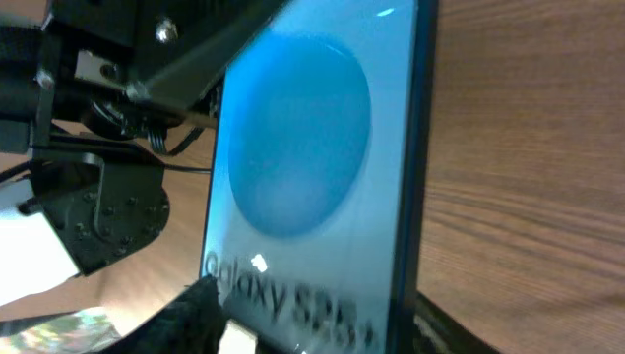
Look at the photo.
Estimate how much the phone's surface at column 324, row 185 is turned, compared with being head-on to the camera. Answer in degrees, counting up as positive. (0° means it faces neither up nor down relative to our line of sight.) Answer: 9
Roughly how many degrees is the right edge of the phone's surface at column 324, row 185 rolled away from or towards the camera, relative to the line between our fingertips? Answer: towards by 43°
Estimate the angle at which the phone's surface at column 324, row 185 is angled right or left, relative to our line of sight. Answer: left by 41°
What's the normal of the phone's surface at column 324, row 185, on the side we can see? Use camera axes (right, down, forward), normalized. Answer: (-0.67, -0.13, -0.73)
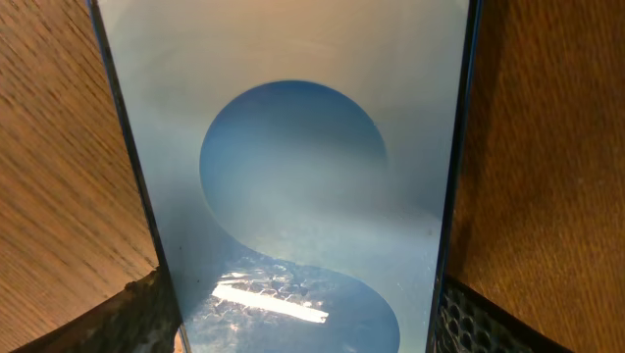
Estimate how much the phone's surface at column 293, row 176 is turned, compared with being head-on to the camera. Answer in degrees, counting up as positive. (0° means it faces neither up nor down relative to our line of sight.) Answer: -21
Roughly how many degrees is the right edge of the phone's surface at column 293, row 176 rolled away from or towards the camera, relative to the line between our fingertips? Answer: towards by 1°
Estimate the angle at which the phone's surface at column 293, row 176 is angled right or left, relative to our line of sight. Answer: left by 5°
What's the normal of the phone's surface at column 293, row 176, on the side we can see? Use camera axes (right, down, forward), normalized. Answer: (-0.02, 0.35, -0.94)
